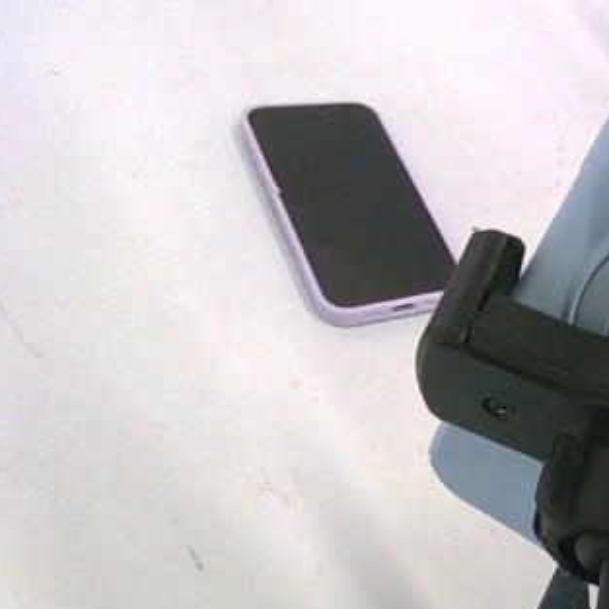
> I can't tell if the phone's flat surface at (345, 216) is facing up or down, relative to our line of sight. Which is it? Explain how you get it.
Normal (right, down, forward): x=-0.01, y=-0.66, z=-0.75
Result: Up
